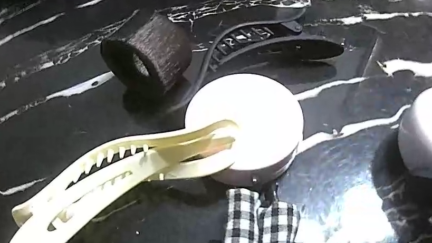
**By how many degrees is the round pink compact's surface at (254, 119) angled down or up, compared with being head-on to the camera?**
up by 35 degrees

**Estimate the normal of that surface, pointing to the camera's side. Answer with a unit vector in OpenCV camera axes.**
(-0.08, -0.57, -0.82)

